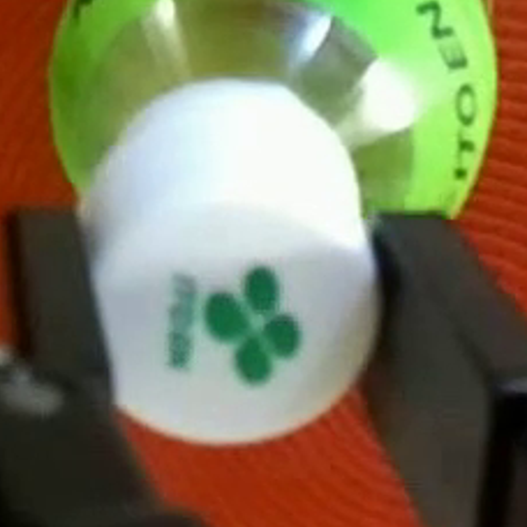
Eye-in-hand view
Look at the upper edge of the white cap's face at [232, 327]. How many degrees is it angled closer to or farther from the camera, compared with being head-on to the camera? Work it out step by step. Normal (right, down, forward): (0.13, 0.41, -0.90)
Result: Closer to the camera by 26°
